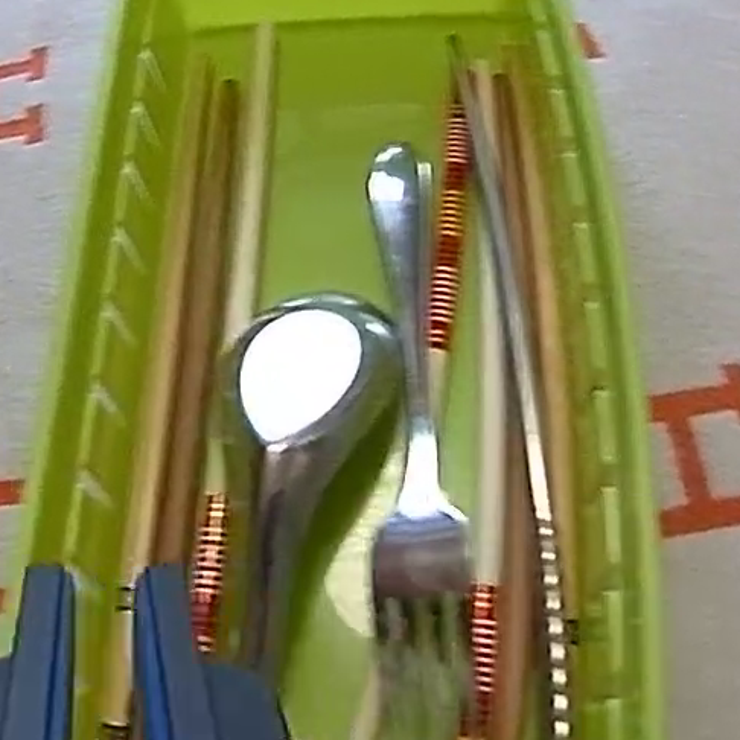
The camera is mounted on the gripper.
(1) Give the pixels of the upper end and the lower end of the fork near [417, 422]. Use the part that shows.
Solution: [394, 143] and [421, 700]
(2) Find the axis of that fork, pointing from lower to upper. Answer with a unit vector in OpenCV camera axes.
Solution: (-0.03, -0.84, 0.54)
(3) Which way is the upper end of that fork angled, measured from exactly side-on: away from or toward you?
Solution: Away from me.
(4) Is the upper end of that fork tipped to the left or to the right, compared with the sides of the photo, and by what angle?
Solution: To the left by 3°.
